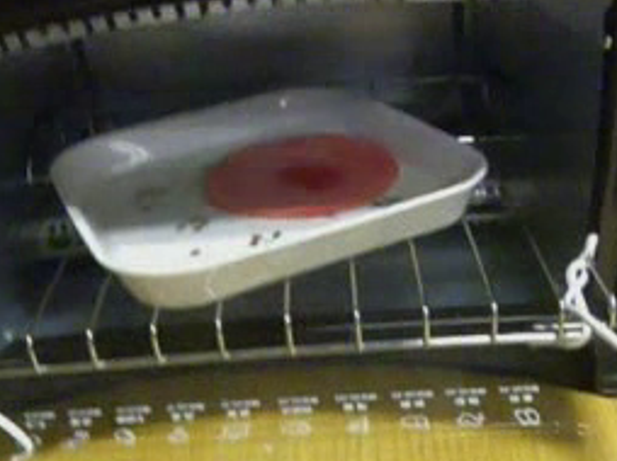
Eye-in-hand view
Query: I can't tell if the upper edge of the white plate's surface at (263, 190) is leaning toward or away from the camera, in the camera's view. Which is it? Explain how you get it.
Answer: Normal (right, down, forward): (-0.08, -0.84, -0.54)
Result: Away.
